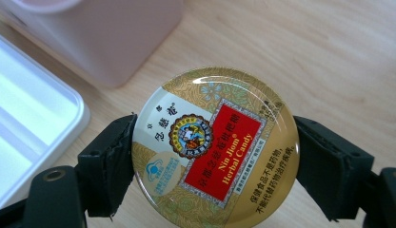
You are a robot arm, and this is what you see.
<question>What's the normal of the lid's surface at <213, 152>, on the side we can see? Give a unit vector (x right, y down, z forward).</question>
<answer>x=0.02, y=-0.04, z=-1.00</answer>
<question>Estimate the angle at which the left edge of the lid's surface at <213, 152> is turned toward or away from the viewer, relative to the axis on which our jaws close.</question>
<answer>1 degree away from the viewer</answer>
